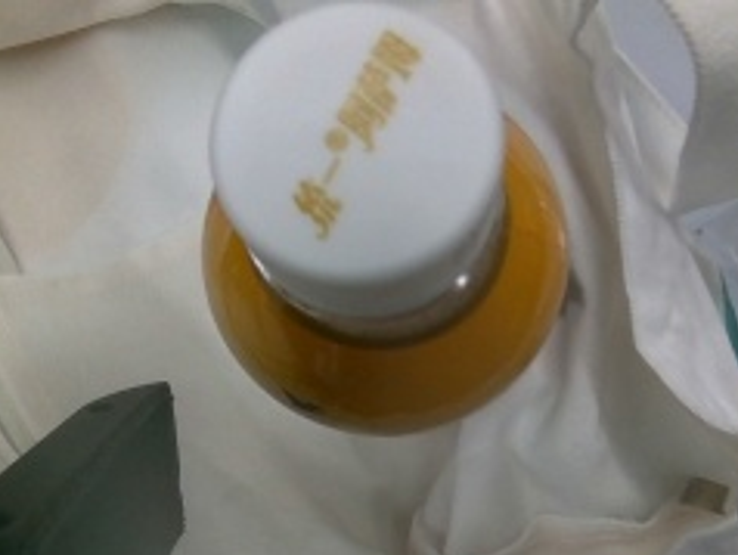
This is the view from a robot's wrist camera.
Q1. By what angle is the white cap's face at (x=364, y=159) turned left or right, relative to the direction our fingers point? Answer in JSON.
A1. {"direction": "left", "degrees": 3}

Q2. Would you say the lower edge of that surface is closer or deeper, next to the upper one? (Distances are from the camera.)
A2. Closer

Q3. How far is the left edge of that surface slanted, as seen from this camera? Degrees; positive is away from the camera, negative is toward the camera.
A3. 5

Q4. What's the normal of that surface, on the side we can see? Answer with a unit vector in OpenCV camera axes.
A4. x=-0.08, y=-0.21, z=-0.98

